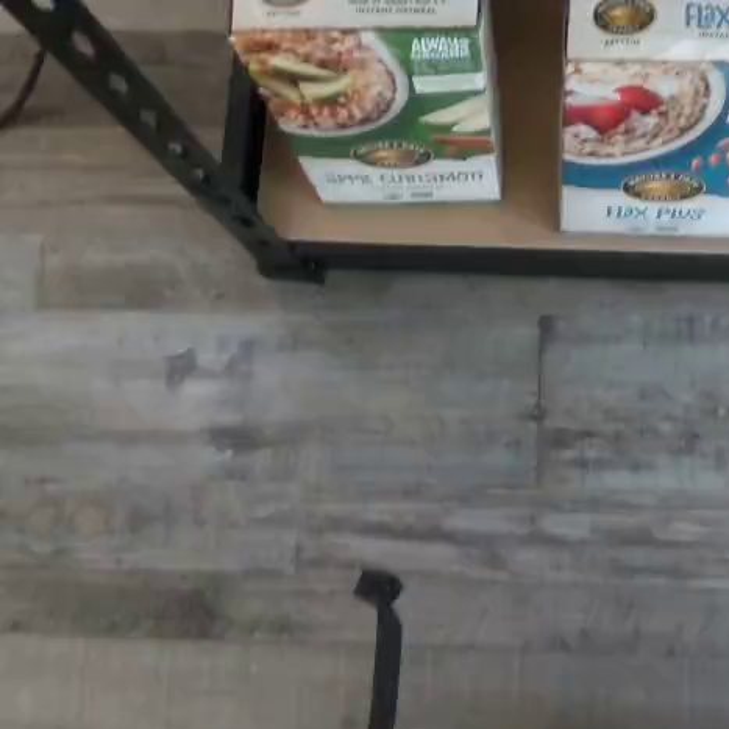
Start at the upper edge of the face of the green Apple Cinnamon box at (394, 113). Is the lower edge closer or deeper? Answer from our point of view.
deeper
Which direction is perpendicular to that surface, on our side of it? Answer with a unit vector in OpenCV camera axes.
[-0.03, 0.97, -0.25]
